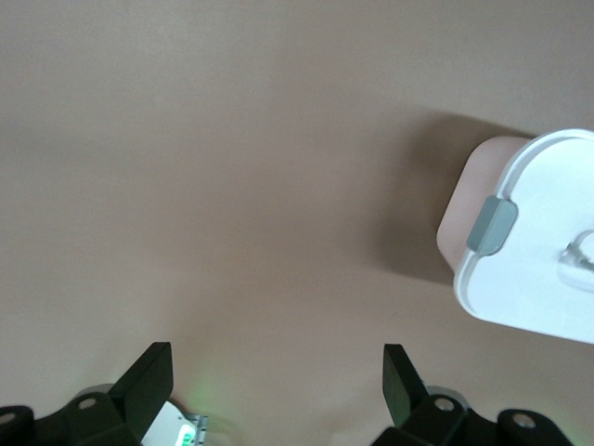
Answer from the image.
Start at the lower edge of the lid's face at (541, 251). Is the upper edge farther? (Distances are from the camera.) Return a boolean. false
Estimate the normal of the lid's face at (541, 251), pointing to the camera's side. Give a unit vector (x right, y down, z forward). [0.03, 0.37, -0.93]
